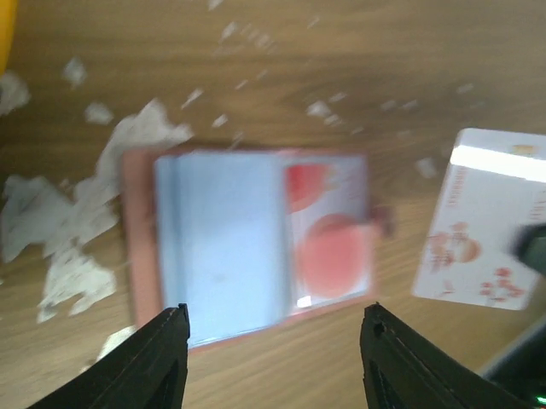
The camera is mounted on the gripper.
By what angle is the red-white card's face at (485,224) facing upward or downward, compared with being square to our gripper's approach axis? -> up by 3 degrees
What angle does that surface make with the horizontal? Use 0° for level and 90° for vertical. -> 45 degrees
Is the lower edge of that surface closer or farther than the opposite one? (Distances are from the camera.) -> farther
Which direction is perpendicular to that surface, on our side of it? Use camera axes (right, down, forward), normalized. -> (-0.16, 0.37, -0.92)
